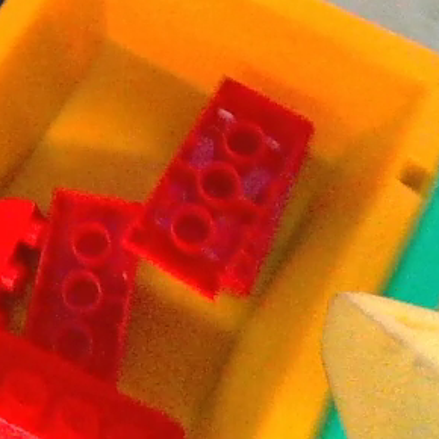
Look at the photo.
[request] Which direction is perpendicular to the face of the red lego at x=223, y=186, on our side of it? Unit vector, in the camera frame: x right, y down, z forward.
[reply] x=0.14, y=-0.11, z=-0.98
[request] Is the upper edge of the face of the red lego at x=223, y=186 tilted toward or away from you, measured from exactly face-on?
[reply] Away
